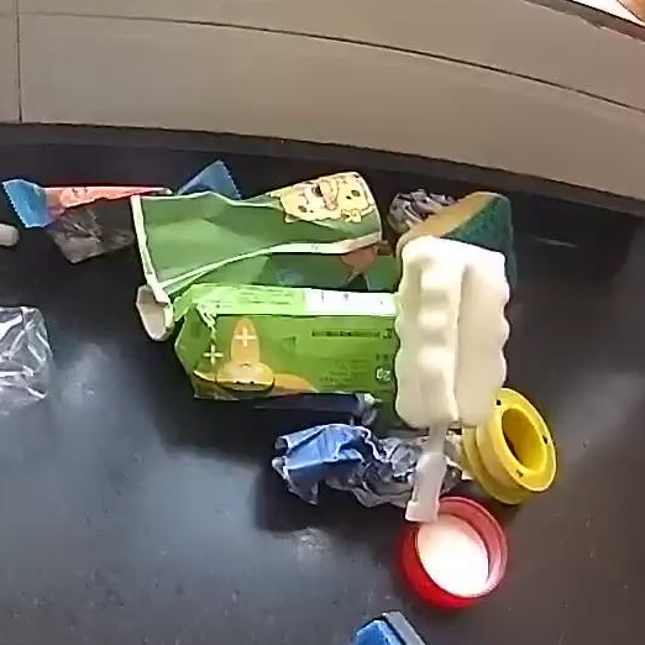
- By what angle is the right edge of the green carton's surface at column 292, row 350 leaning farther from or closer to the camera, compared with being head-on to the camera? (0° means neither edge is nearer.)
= farther by 6 deg
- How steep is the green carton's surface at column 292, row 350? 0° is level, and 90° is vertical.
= 40 deg
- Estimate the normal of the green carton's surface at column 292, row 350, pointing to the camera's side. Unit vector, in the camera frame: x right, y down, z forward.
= (0.14, -0.02, -0.99)
